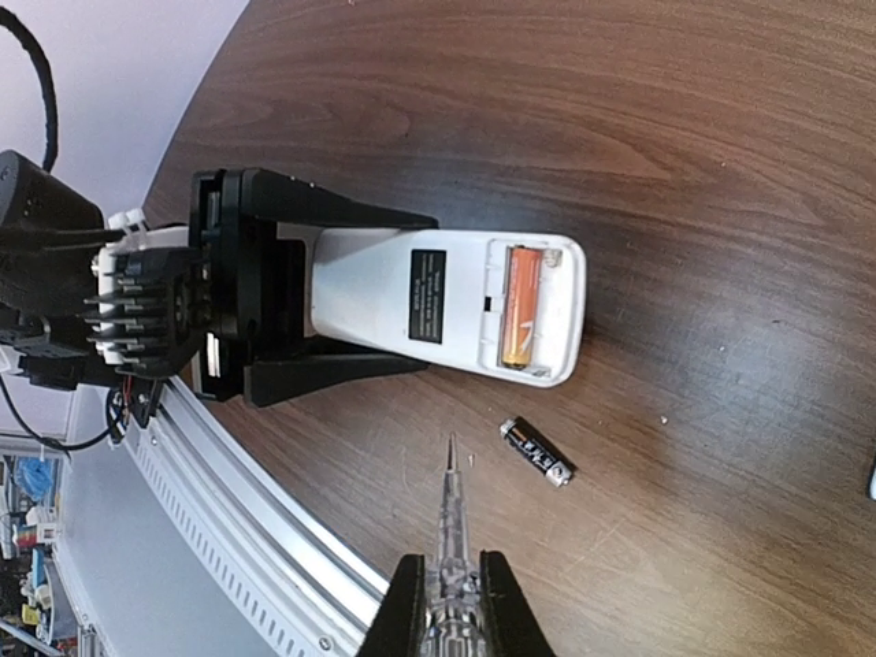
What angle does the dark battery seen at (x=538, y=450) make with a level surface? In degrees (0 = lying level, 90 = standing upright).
2 deg.
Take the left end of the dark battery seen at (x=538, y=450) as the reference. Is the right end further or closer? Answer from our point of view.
Closer.
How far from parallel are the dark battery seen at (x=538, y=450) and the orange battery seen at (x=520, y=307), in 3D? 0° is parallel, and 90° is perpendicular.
64 deg.
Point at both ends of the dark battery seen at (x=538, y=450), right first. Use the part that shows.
(x=570, y=480) and (x=506, y=420)
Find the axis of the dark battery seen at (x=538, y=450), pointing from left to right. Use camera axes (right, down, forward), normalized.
x=0.62, y=0.58, z=-0.53
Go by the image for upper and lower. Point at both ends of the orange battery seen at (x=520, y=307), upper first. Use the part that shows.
(x=525, y=247) and (x=515, y=368)
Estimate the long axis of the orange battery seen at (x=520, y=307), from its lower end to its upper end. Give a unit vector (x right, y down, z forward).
x=0.06, y=-0.99, z=-0.16
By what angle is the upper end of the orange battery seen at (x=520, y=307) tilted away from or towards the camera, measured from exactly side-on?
6 deg towards.
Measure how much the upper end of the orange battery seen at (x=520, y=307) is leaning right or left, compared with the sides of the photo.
5 deg right.
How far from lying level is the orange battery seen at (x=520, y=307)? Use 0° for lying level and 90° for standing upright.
16 deg.
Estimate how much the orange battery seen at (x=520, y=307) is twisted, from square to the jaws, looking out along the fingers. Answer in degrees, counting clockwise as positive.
5
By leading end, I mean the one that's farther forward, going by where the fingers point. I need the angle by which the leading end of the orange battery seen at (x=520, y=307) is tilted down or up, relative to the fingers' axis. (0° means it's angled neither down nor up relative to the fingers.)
75 deg up.
